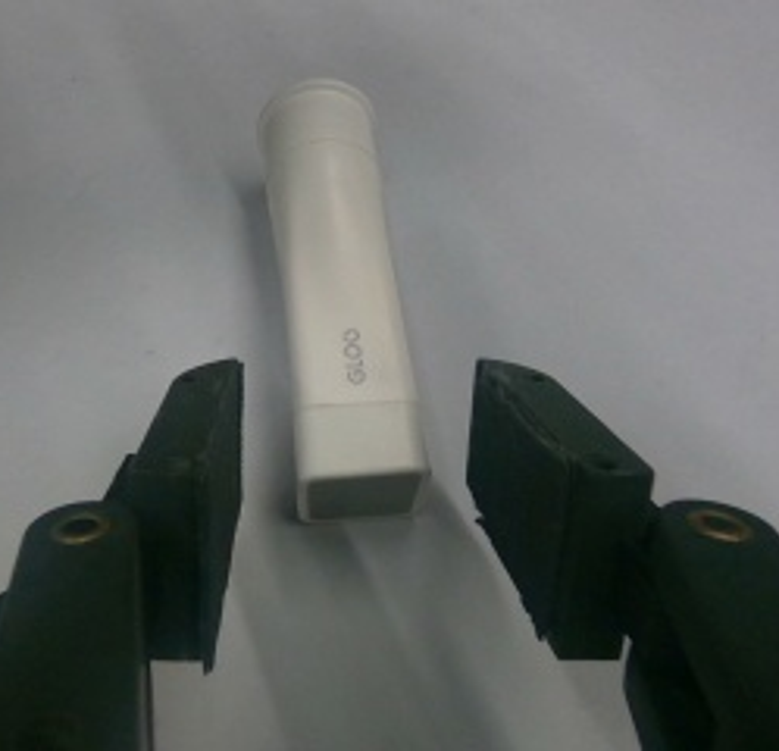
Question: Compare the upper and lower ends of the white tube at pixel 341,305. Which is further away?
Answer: the upper end

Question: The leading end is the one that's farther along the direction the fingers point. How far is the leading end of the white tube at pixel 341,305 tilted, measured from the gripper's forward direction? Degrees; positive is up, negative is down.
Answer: 42

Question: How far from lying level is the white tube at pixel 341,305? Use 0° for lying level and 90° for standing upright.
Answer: 5 degrees

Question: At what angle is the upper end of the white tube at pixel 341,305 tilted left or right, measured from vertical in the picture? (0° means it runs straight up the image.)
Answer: left by 9 degrees

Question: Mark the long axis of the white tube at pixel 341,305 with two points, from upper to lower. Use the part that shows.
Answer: 306,82 and 373,517

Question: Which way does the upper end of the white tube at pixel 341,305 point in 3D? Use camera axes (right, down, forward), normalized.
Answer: x=-0.16, y=-0.87, z=0.48

